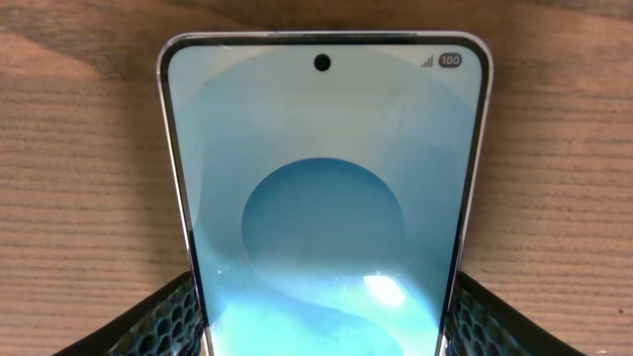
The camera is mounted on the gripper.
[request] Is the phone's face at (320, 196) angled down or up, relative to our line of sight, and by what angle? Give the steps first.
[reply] Normal (right, down, forward): (-0.04, 0.35, -0.94)
Result: Down by 24°
